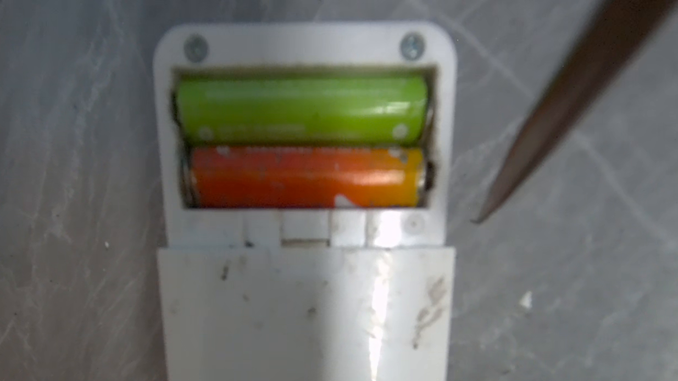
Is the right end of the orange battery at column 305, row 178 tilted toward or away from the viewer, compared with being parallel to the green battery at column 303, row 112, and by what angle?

1 deg toward the viewer

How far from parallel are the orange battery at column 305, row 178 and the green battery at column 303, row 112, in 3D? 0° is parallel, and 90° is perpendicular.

2 deg

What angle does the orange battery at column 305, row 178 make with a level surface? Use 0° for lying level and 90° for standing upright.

22 deg

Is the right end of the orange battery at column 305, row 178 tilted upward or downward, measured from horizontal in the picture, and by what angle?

1 deg downward

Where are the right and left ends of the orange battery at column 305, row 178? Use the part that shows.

column 425, row 181 and column 183, row 176

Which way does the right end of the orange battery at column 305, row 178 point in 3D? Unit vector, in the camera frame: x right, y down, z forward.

[1.00, 0.03, 0.06]

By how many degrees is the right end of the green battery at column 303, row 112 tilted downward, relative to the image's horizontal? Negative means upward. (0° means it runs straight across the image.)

-1

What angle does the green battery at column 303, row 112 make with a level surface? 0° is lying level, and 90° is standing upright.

23 deg

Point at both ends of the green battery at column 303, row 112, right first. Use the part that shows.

column 428, row 110 and column 176, row 114

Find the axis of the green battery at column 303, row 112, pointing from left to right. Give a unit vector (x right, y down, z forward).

[1.00, 0.00, 0.08]

